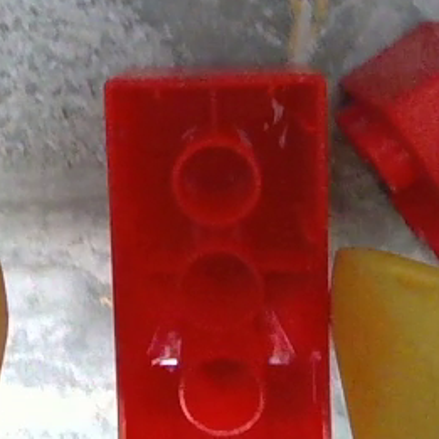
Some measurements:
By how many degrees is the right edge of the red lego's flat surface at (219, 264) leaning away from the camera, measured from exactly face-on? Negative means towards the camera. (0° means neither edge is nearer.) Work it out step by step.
Normal (right, down, forward): x=0.00, y=0.30, z=-0.95
Result: 0
